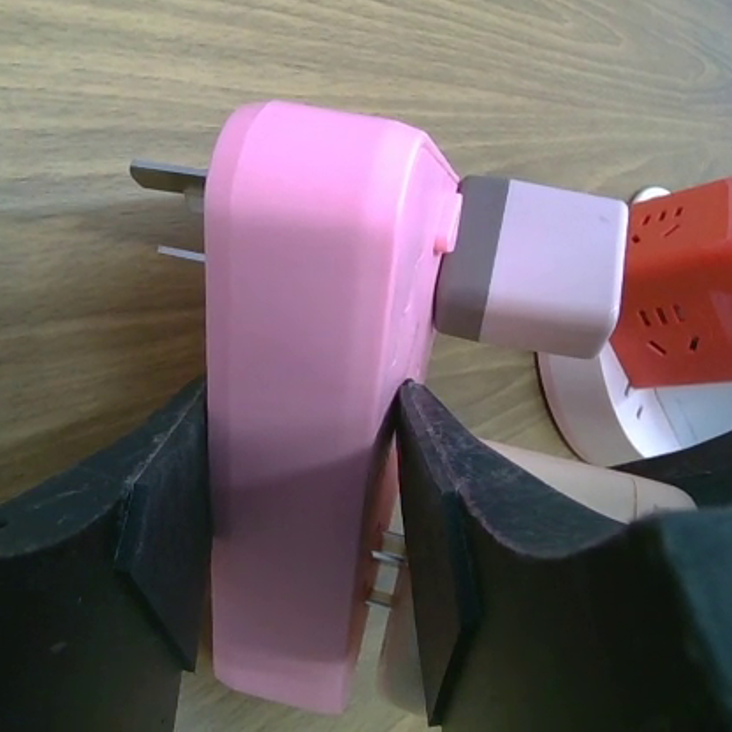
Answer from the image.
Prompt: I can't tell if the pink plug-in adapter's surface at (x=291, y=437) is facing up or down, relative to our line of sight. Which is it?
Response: Down.

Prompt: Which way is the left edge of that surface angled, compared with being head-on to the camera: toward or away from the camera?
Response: Away from the camera.

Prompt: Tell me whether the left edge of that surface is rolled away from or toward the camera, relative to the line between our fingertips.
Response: Away from the camera.

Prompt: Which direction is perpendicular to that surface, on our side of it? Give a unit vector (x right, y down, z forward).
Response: (-0.15, 0.45, -0.88)

